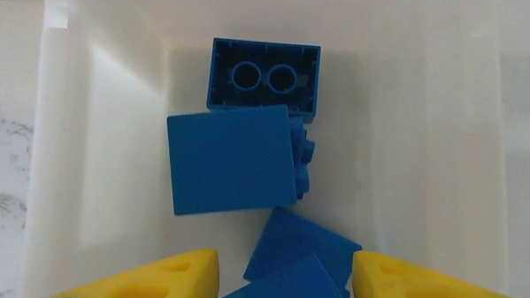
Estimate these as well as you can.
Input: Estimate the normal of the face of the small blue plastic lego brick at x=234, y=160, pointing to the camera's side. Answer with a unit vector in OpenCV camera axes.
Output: [-0.06, -0.09, -0.99]
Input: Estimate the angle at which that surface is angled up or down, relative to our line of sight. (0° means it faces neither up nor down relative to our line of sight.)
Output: 3° up
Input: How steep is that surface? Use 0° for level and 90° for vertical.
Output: 2°
